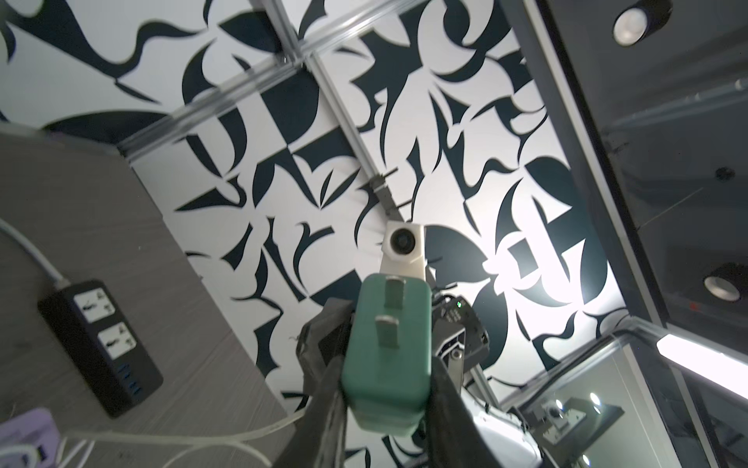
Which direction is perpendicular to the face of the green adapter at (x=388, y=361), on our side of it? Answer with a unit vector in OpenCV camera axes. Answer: (0.00, -0.70, -0.72)
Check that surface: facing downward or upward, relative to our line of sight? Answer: up
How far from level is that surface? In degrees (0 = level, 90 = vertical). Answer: 70°
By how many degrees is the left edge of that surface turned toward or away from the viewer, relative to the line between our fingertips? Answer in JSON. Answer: {"direction": "toward", "degrees": 2}
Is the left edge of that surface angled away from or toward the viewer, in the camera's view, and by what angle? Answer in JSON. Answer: {"direction": "toward", "degrees": 3}
